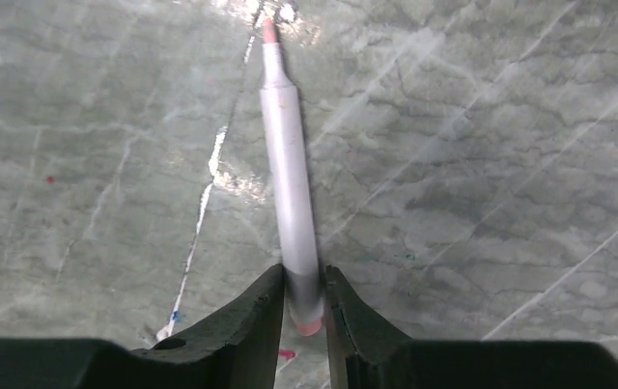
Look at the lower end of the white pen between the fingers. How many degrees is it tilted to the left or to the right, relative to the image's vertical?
8° right

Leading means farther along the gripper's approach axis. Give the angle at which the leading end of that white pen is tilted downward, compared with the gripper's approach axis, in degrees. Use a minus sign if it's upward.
-56

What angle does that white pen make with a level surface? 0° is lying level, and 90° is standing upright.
3°

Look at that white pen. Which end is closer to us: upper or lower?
Upper

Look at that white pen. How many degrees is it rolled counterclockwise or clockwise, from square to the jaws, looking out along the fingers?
8° CCW

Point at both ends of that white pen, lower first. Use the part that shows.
(310, 335) and (268, 18)

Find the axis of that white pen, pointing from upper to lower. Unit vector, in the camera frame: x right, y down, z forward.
[0.12, 0.98, 0.18]

